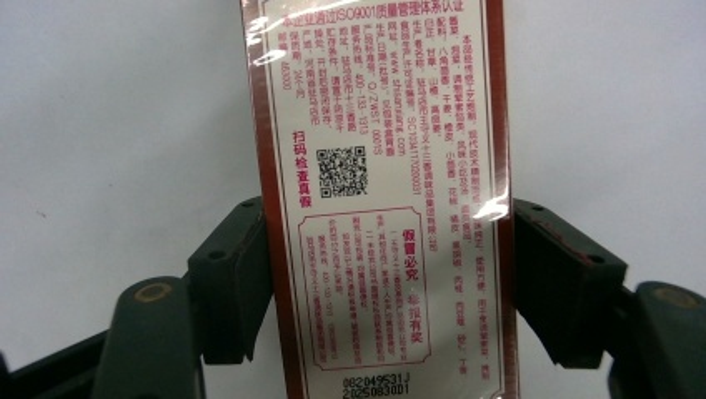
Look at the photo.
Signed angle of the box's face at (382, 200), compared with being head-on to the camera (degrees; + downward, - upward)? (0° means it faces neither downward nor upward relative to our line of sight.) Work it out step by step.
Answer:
Normal (right, down, forward): (-0.02, 0.11, -0.99)
Result: 7
